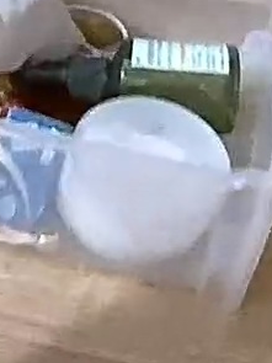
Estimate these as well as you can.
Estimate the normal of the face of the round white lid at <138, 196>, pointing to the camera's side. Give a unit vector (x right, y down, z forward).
(-0.23, 0.76, -0.61)

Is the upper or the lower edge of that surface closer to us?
upper

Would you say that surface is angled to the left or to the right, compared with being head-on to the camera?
left

